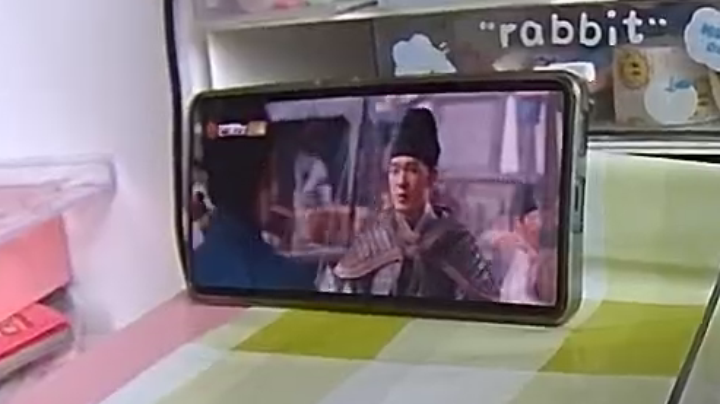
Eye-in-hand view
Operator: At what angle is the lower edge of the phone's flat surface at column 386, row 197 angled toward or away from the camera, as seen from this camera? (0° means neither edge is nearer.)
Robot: Away from the camera by 3 deg.
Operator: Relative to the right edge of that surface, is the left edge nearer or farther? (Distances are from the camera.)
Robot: Farther.
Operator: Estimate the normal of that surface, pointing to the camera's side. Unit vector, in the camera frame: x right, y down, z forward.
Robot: x=-0.59, y=0.04, z=-0.81
